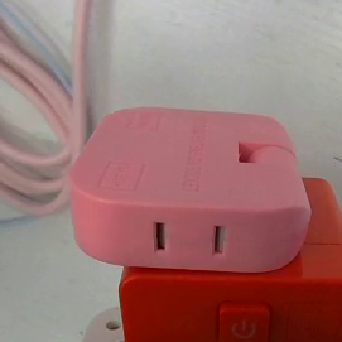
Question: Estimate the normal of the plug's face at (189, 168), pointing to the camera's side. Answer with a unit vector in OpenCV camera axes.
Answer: x=0.00, y=-0.89, z=-0.46

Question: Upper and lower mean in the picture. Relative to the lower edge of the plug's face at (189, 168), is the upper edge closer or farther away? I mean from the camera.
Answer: Farther away

